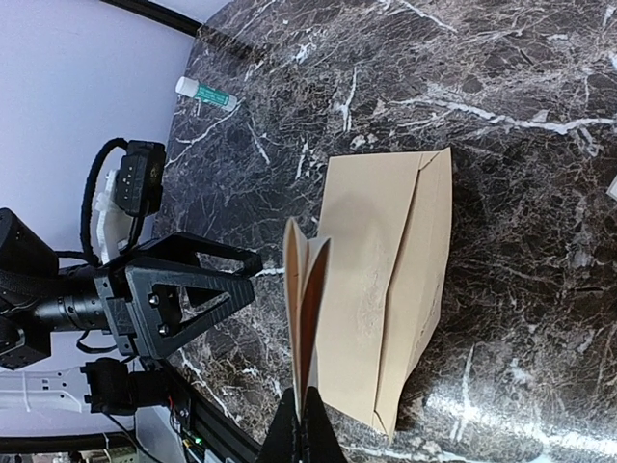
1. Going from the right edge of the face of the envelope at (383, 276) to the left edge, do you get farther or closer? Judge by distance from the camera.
farther
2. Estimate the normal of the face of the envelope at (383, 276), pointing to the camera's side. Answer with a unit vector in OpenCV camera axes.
(-0.69, -0.14, -0.71)
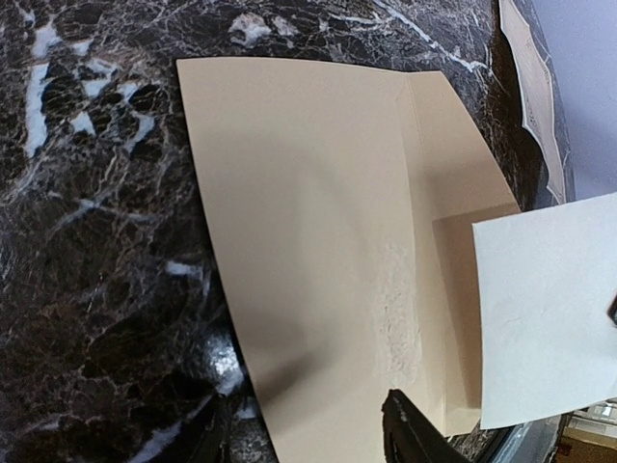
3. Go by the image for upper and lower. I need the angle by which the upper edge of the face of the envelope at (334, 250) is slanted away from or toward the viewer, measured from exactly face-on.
toward by 4°
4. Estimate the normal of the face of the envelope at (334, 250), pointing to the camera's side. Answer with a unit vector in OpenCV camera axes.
(0.57, 0.01, -0.82)
